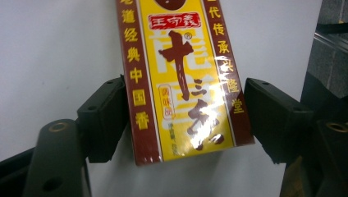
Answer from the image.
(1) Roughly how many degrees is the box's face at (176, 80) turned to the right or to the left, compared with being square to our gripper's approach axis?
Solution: to the right by 9 degrees
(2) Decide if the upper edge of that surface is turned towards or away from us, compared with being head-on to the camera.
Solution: away from us
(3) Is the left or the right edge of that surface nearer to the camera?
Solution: the left edge
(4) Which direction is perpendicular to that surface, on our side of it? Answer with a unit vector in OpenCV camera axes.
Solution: (0.14, -0.21, -0.97)
